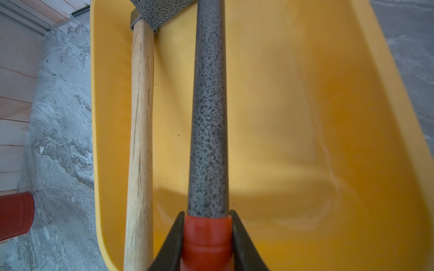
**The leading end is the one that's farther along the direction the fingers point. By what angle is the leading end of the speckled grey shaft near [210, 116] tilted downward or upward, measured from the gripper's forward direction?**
42° up.

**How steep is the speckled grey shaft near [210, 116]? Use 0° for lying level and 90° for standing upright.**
13°.

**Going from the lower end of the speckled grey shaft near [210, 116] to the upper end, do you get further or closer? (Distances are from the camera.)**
Further.

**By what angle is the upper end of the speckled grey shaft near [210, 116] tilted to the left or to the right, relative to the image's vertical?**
0°.

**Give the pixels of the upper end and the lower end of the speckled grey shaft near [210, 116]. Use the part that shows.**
[210, 0] and [209, 217]

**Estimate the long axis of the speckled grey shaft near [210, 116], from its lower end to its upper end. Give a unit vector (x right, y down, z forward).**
[-0.01, -0.94, 0.35]

